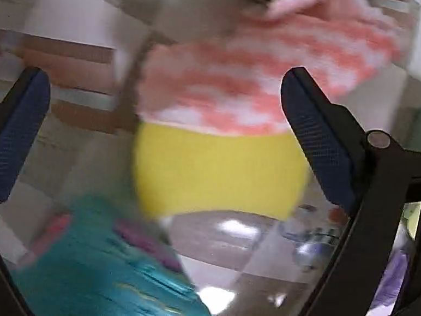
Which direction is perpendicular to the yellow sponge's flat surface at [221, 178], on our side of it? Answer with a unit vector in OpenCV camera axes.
x=0.26, y=0.31, z=-0.92

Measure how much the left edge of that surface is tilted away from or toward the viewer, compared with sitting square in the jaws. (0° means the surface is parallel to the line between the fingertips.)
6° toward the viewer

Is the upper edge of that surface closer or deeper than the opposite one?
Closer

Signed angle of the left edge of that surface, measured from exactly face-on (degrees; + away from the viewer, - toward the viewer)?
-18

